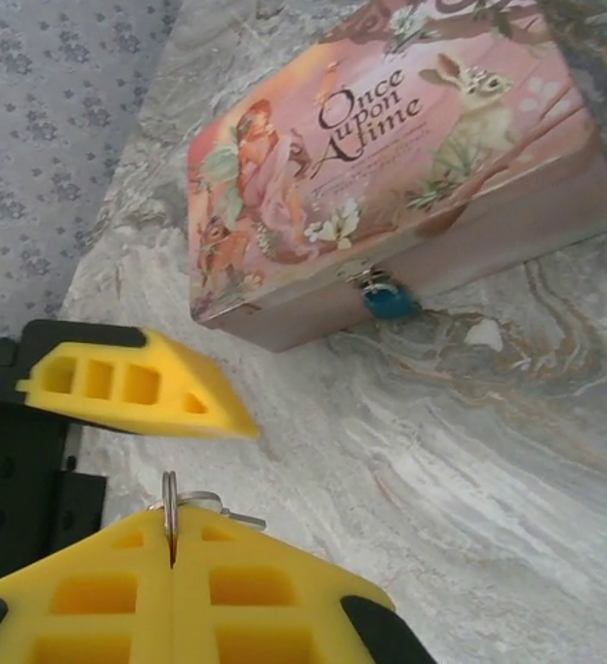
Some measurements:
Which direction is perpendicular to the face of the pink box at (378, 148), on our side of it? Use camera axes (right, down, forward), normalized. (-0.57, -0.28, -0.78)
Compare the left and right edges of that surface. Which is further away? left
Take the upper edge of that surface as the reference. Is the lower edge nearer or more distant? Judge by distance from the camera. nearer
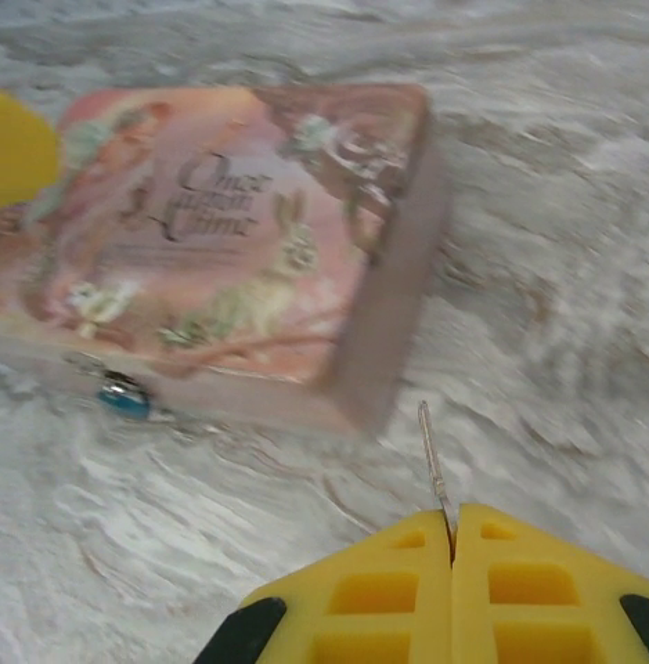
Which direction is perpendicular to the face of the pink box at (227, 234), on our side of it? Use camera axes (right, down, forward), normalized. (-0.38, -0.48, -0.79)
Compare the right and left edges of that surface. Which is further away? left
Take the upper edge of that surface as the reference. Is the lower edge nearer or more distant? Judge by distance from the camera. nearer
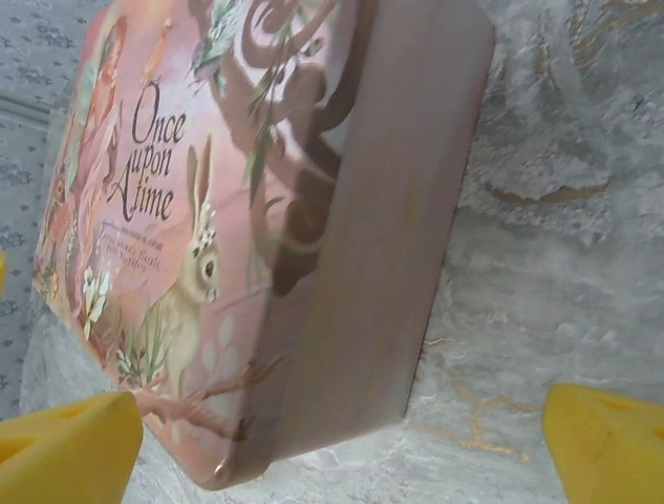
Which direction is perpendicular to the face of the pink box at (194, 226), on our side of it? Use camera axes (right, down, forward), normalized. (-0.68, -0.11, -0.73)
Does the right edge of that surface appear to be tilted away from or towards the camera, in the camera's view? towards
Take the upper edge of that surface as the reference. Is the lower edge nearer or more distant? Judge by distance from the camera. nearer
